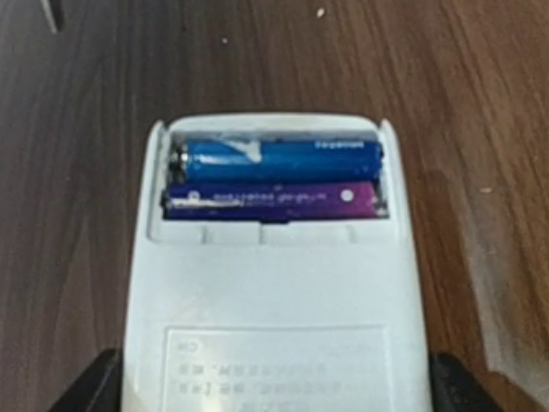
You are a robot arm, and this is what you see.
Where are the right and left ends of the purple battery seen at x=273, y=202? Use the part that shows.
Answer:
x=381, y=201 and x=165, y=201
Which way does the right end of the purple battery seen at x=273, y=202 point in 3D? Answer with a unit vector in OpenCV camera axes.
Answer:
x=1.00, y=0.00, z=0.02
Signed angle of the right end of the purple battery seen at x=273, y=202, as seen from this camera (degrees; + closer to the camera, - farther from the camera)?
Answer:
-1
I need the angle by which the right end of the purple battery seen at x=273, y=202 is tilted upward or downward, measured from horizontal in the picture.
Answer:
0°.
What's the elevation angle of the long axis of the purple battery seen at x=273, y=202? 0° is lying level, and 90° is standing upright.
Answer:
35°.
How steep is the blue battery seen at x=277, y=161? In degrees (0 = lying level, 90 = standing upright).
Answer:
34°.
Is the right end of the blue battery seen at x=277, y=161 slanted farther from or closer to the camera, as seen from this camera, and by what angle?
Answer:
0°.
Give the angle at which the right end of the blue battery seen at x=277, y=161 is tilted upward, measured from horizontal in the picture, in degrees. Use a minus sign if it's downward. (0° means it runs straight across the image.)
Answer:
-1
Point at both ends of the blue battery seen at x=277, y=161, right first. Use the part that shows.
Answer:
x=382, y=161 and x=173, y=159
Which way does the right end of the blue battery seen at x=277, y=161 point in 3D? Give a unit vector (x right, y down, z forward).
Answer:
x=1.00, y=0.01, z=0.00
